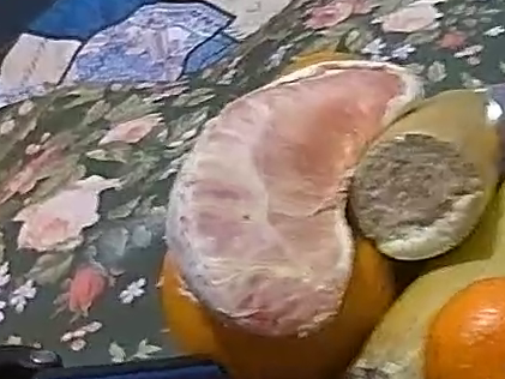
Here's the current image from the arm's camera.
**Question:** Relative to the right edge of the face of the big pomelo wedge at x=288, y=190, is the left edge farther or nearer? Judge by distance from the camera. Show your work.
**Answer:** Normal (right, down, forward): (0.23, -0.60, -0.77)
Result: nearer

